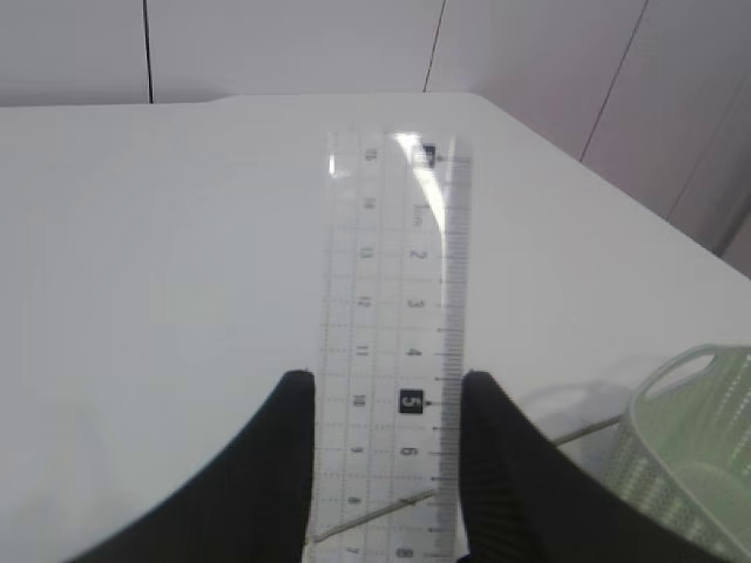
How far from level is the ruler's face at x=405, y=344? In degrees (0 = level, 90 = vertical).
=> 57°
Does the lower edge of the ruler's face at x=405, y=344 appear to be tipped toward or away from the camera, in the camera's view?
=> away
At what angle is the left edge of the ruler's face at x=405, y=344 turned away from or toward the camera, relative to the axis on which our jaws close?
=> 0°
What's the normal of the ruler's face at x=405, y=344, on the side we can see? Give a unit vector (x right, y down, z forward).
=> [-0.01, 0.07, -1.00]
